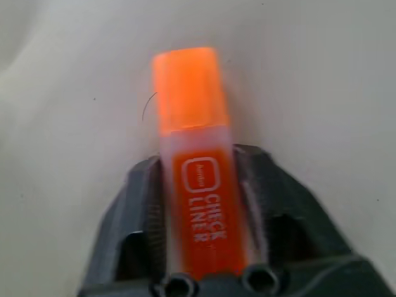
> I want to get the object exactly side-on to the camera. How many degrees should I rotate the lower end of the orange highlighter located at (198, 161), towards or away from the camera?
Turn it 12° away from the camera.
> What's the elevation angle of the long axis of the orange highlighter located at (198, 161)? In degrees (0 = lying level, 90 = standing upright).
3°.
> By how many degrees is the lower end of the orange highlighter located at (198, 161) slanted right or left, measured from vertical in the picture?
7° right.
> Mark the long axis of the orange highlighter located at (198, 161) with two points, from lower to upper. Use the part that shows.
(212, 278) and (184, 48)
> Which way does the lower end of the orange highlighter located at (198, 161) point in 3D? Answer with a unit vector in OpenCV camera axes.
(0.12, 0.97, -0.22)
